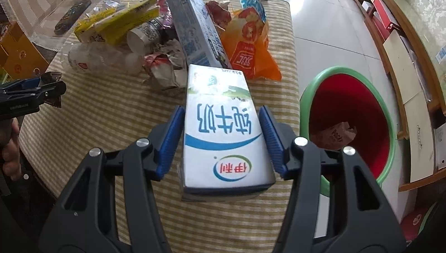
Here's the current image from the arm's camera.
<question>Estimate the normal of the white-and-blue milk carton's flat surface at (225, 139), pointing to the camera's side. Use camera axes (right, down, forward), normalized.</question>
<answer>(0.21, -0.58, -0.79)</answer>
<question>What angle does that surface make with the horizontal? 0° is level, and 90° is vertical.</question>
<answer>23°.</answer>
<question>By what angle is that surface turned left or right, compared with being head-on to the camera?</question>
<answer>15° right.</answer>
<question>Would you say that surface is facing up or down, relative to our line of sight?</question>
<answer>Up.</answer>
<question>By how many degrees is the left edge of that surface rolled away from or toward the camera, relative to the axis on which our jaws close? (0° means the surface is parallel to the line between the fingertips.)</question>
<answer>12° toward.</answer>
